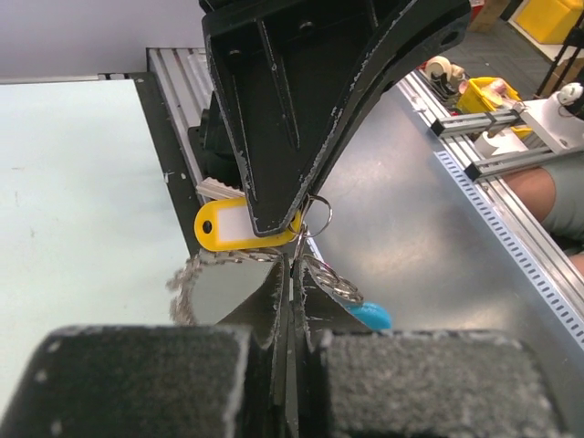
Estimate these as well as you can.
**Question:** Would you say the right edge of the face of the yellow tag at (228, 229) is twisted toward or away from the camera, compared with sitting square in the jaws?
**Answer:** toward the camera

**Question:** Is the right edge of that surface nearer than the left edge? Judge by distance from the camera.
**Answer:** yes

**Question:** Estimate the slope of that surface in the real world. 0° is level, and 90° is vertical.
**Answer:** 51°

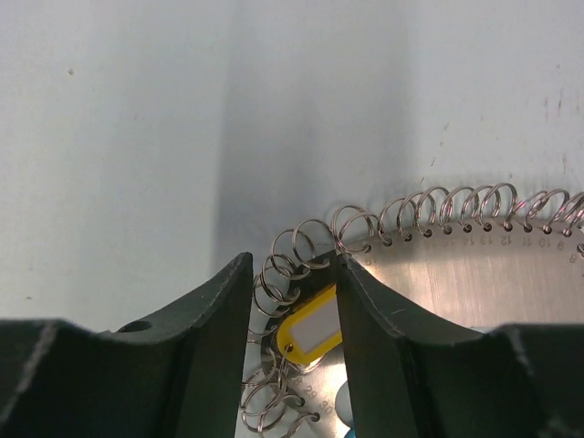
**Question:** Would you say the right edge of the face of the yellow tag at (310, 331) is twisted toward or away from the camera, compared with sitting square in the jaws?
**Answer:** away from the camera

